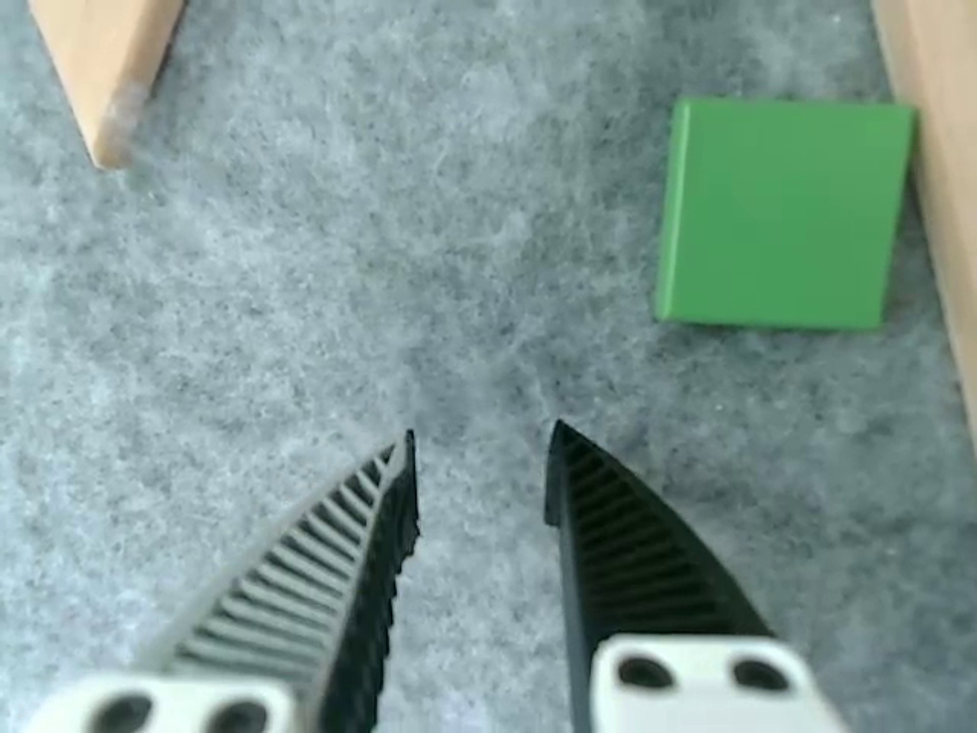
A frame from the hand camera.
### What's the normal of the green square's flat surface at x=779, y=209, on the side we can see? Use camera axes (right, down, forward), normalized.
(-0.12, 0.17, -0.98)

